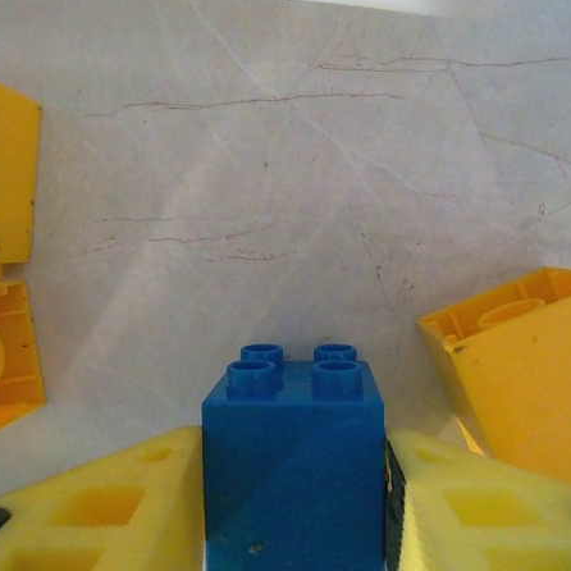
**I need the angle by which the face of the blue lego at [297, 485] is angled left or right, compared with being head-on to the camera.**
Left by 4 deg

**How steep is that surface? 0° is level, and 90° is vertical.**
2 deg

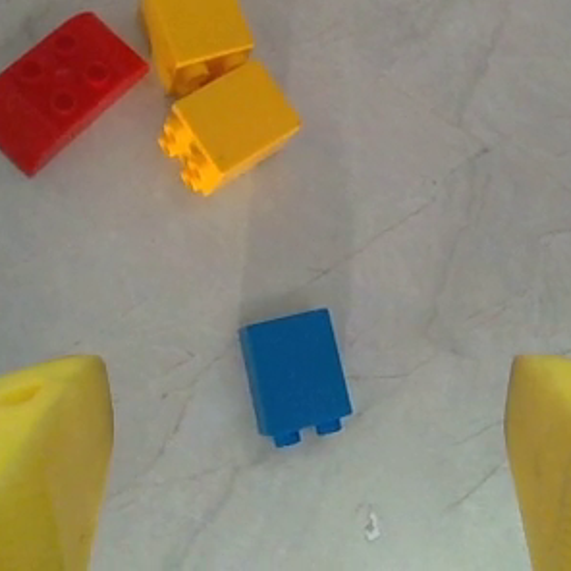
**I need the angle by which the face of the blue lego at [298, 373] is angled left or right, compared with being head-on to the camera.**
Right by 15 deg

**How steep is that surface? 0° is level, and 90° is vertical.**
2 deg

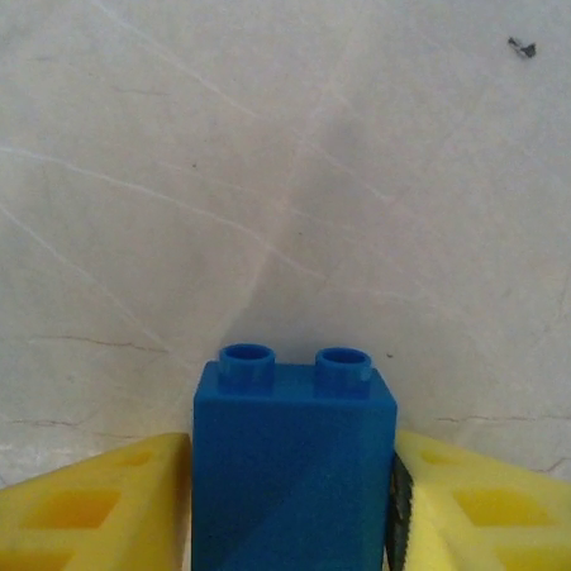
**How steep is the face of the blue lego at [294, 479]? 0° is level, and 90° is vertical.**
2 deg

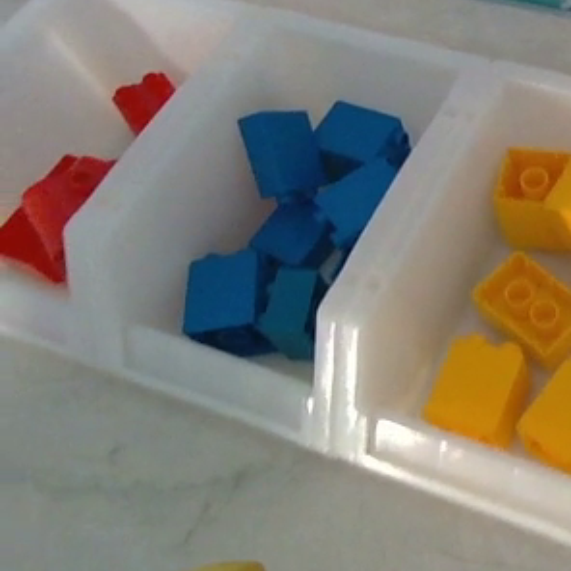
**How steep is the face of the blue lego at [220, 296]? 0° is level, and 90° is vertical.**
1 deg

